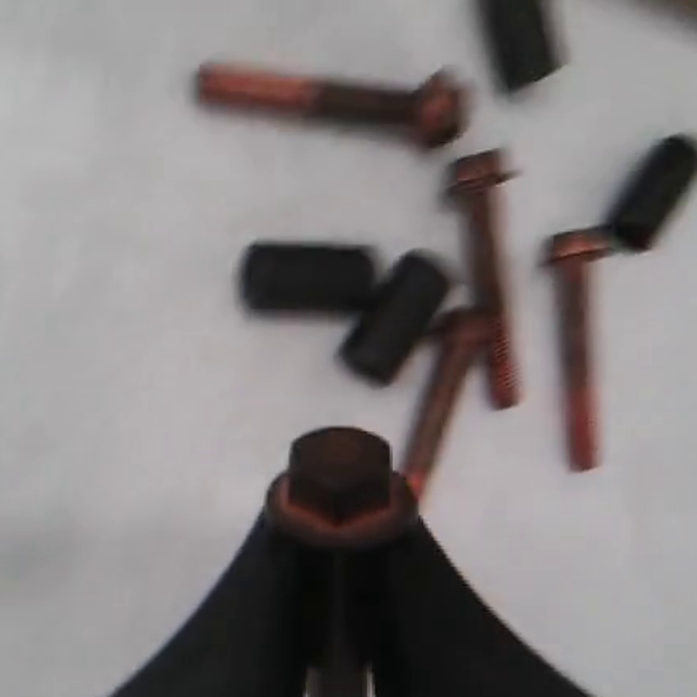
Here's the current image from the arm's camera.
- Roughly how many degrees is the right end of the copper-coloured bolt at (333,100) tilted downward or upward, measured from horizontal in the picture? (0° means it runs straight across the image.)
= 8 deg downward
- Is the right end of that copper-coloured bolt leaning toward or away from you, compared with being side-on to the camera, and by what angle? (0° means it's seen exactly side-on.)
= 4 deg away from me
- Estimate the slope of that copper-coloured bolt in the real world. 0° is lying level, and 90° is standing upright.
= 16 deg
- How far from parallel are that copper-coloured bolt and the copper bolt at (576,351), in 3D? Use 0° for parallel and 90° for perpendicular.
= 75 deg
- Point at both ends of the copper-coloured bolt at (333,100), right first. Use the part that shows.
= (466,119) and (198,81)
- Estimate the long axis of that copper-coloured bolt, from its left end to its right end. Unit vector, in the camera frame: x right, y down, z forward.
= (0.99, 0.10, 0.12)
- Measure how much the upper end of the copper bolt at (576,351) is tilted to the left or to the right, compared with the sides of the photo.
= 4 deg to the left
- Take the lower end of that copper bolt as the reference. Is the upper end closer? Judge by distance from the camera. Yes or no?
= Yes
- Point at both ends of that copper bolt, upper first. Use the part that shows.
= (568,231) and (585,471)
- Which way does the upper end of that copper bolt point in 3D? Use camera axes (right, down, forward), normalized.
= (-0.13, -0.97, -0.22)
